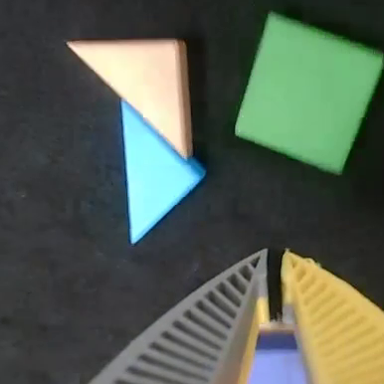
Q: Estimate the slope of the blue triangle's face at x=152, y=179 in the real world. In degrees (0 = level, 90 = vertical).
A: 1 degree
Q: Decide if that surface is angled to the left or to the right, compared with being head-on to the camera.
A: left
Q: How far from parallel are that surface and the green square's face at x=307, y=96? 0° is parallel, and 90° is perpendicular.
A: 2 degrees
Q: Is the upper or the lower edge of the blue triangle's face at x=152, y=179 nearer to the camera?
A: upper
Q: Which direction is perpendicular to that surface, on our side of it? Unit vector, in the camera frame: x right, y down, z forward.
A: x=-0.26, y=0.42, z=-0.87
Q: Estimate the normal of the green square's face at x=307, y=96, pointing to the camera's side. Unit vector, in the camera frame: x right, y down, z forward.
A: x=-0.29, y=0.44, z=-0.85
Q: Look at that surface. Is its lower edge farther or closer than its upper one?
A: farther
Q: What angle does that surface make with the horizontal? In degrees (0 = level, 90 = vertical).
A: 3 degrees
